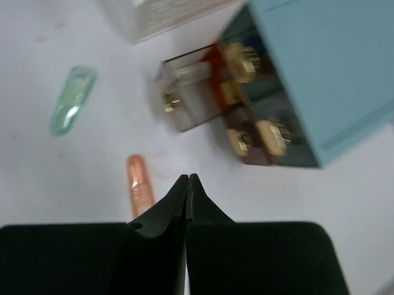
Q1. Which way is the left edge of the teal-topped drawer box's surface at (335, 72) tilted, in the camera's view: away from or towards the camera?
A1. Towards

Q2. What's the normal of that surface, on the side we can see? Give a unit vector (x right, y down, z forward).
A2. [0.28, -0.04, -0.96]

